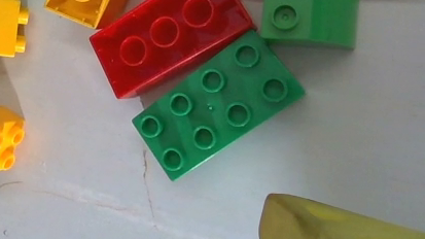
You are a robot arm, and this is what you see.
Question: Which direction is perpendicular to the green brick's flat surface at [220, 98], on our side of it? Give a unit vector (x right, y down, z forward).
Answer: x=-0.21, y=0.11, z=-0.97

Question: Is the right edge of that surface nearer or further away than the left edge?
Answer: Nearer.

